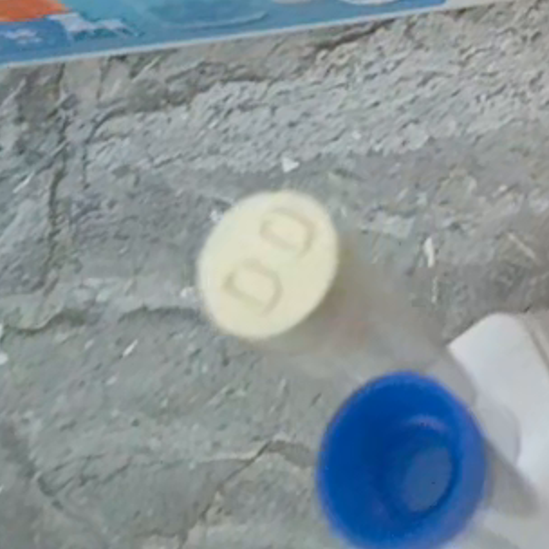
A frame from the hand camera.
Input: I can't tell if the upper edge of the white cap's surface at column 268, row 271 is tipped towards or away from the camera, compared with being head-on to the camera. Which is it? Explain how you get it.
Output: Normal (right, down, forward): x=-0.34, y=-0.28, z=-0.90
Result: away
